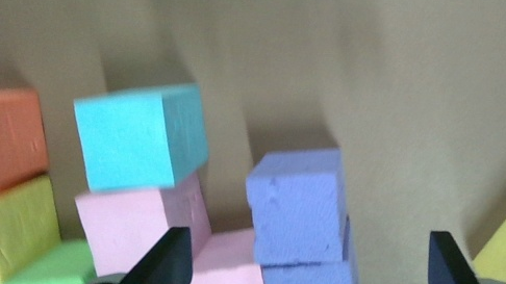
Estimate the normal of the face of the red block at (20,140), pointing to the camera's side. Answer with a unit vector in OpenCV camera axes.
(0.96, -0.04, -0.27)

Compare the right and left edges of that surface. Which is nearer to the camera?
left

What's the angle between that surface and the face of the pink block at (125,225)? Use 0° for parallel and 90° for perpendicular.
89 deg

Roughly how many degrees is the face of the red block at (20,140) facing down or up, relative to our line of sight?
up by 2 deg

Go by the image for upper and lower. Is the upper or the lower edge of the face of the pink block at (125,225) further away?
lower

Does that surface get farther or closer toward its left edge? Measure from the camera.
farther

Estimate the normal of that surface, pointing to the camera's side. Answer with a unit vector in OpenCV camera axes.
(-0.24, 0.24, -0.94)

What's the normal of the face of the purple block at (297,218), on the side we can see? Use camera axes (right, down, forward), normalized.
(-0.20, 0.23, -0.95)

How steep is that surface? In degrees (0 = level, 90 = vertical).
2 deg

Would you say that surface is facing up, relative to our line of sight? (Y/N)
N

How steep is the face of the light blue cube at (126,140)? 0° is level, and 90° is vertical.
1 deg

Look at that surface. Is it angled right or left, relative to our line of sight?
left

